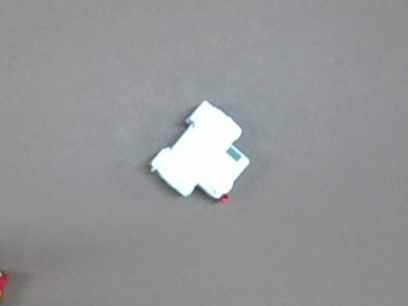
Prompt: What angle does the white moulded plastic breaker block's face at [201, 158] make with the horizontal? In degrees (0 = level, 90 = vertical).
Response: 0 degrees

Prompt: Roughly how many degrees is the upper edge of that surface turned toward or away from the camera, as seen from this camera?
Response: 1 degree away from the camera

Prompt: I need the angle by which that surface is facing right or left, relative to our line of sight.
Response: 9 degrees right

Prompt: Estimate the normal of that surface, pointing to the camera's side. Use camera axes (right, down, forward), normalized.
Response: [0.16, -0.02, -0.99]

